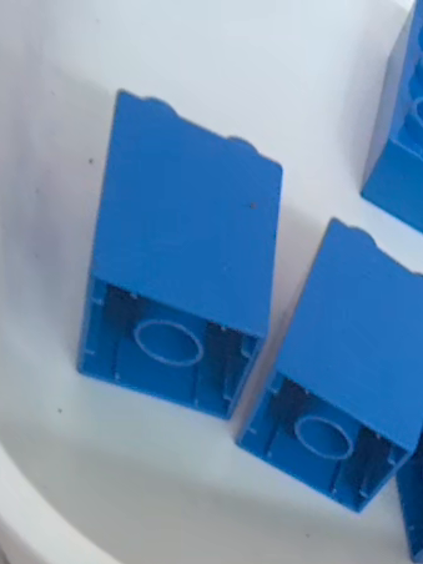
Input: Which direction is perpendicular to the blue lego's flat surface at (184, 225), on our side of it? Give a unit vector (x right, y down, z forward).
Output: [0.24, -0.56, -0.79]
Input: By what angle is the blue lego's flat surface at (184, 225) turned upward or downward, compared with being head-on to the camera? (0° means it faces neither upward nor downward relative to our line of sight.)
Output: up by 38 deg
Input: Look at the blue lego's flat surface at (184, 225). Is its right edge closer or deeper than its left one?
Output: deeper
